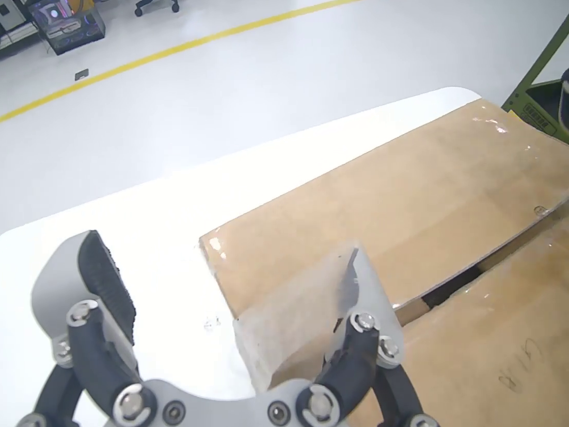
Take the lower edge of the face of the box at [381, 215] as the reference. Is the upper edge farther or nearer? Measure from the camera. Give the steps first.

Normal (right, down, forward): (-0.02, -0.56, -0.83)
Result: farther

